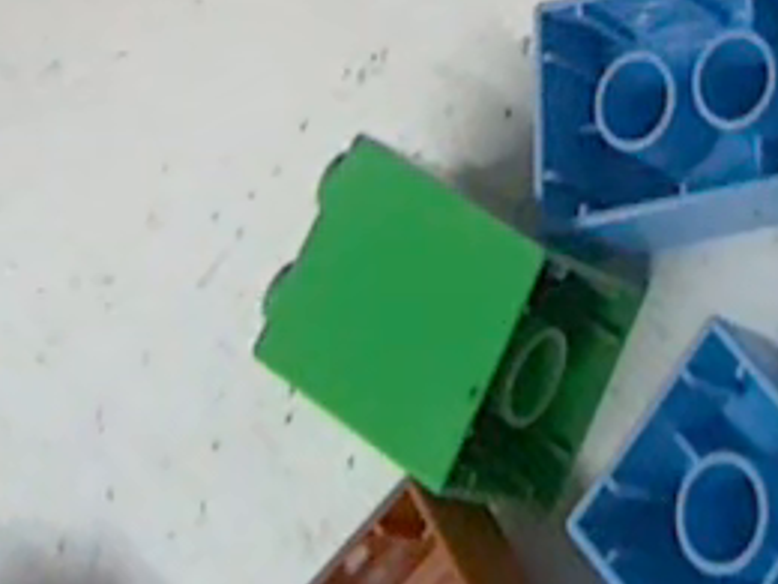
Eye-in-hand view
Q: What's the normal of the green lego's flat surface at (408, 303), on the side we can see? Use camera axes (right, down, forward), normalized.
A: x=-0.54, y=-0.17, z=-0.82
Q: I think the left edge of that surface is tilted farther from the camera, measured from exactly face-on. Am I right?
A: Yes
